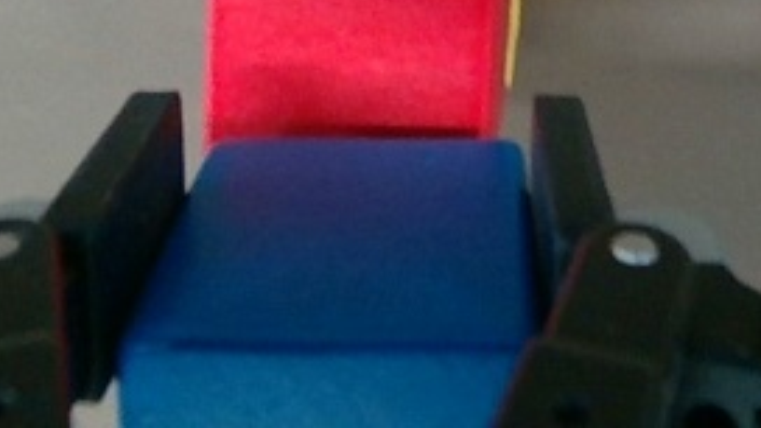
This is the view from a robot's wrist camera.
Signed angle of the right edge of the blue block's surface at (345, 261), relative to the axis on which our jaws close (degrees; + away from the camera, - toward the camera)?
0
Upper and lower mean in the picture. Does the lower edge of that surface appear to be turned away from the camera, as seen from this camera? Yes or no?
no
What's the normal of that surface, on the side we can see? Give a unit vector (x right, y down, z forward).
(-0.03, -0.86, -0.50)
